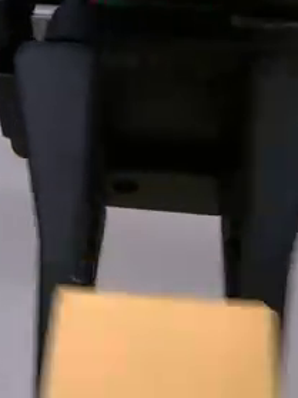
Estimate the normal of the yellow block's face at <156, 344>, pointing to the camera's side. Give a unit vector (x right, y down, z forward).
(0.02, -0.37, -0.93)
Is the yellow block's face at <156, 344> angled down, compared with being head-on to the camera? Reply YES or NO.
NO
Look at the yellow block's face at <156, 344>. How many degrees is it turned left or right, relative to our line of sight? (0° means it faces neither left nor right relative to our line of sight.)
2° right
